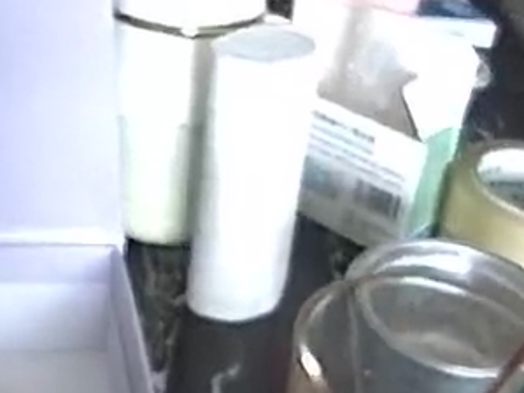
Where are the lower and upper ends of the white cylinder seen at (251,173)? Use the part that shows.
(233,323) and (268,22)
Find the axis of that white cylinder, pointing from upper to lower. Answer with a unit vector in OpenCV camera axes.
[-0.11, 0.87, 0.49]
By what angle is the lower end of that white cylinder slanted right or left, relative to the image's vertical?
7 degrees left
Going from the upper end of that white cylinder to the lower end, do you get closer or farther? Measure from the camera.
farther
